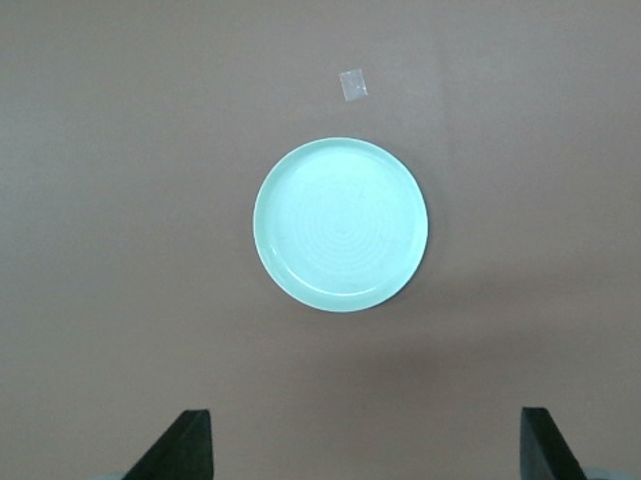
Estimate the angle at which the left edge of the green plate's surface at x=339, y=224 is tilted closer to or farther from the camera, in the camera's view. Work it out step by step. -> Normal (right, down, forward): [-0.20, 0.13, -0.97]
Result: 10 degrees farther
